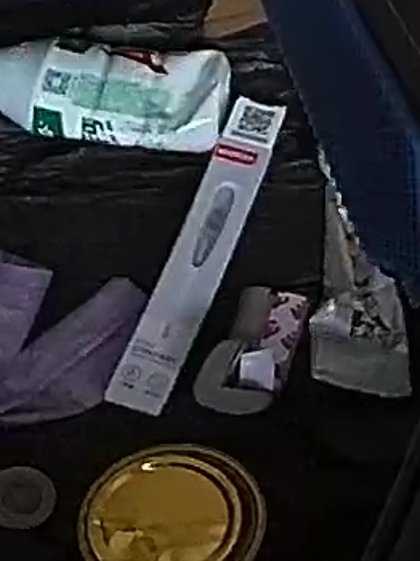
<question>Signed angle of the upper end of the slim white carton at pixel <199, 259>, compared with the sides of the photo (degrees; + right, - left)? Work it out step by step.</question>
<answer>Ends: upper <262, 102>; lower <128, 411>
Result: 24</answer>
